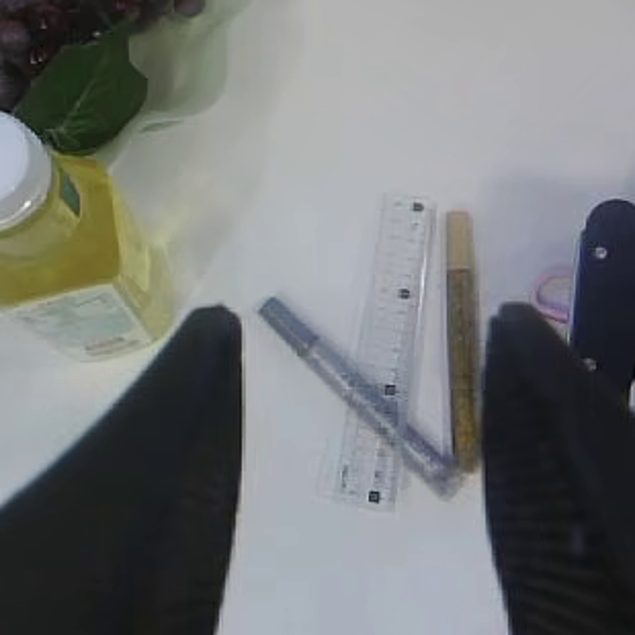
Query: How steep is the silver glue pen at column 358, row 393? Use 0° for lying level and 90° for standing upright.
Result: 1 degree
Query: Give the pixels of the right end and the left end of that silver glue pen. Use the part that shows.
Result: column 456, row 488 and column 265, row 303
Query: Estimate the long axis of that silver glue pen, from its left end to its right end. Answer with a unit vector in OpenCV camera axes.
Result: (0.72, 0.67, -0.18)
